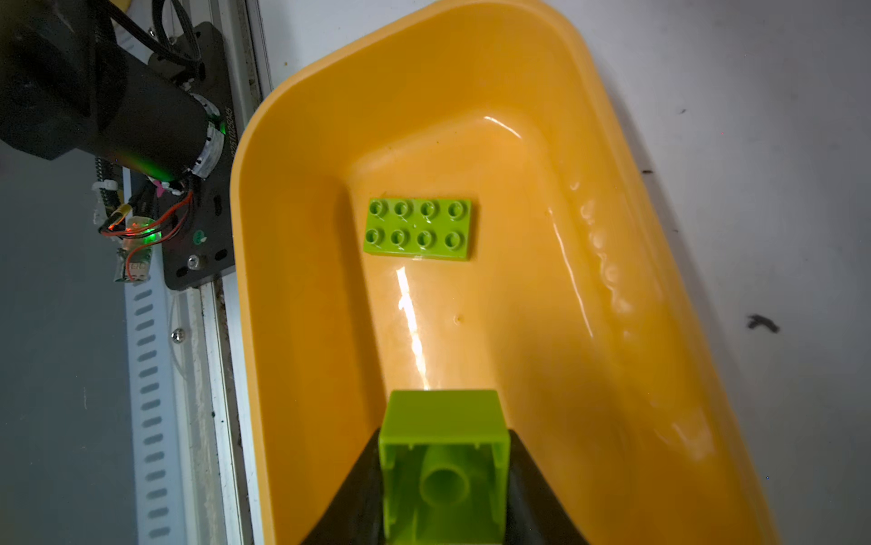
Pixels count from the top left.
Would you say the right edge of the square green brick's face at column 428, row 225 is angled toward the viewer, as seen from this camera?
Yes.
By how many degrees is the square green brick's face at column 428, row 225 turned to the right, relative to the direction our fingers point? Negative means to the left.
-15
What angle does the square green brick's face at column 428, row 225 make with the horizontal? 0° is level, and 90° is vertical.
6°.
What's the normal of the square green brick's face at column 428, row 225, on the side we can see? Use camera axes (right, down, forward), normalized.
[-0.23, -0.04, -0.97]
